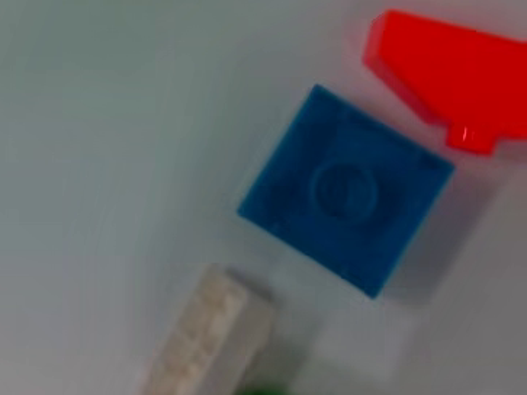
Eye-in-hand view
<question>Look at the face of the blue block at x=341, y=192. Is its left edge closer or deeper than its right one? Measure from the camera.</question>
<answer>closer</answer>
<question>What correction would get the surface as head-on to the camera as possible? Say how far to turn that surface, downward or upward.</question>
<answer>turn it 2 degrees up</answer>
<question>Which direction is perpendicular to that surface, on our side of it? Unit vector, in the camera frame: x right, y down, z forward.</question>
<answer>[0.07, 0.04, -1.00]</answer>
